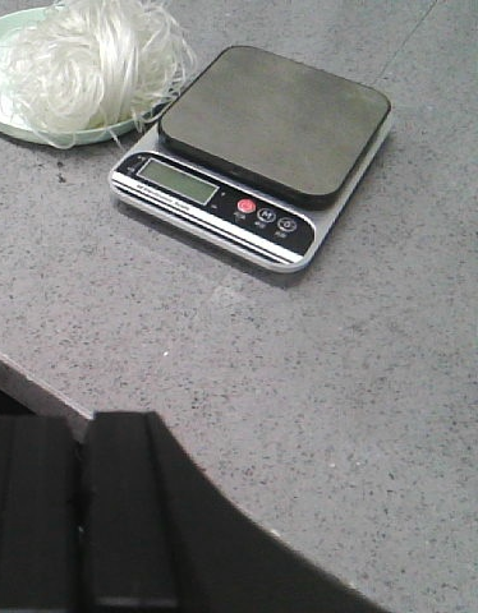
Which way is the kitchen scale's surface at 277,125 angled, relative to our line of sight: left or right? right
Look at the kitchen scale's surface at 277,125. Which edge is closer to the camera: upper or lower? lower
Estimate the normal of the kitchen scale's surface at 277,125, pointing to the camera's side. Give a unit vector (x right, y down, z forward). x=0.23, y=-0.58, z=-0.78
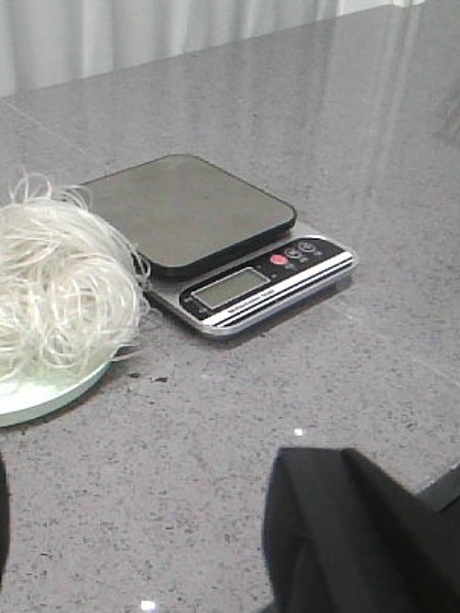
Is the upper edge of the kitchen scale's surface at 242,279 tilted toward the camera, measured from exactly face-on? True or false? false
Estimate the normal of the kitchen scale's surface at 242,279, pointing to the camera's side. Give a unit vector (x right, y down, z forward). x=0.15, y=-0.76, z=-0.63
